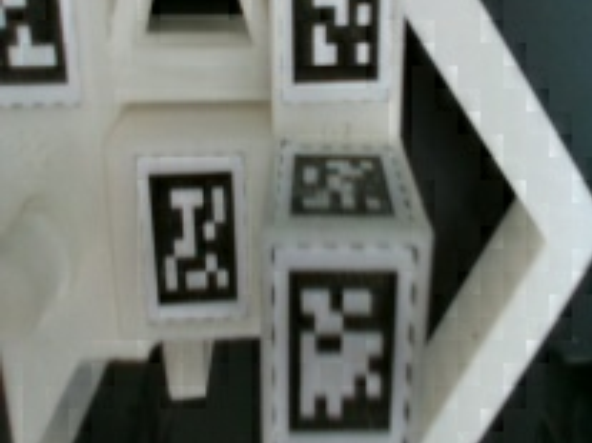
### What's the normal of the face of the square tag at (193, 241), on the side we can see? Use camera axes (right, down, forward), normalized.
[-0.01, 0.42, -0.91]

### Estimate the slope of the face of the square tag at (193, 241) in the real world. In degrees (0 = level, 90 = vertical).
2 degrees

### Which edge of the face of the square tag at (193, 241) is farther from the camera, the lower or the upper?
lower

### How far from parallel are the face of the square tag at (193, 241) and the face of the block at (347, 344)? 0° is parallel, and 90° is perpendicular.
3 degrees

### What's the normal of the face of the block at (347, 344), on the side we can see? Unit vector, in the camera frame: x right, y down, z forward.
[-0.06, 0.40, -0.91]

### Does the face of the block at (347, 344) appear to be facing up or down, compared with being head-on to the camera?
down

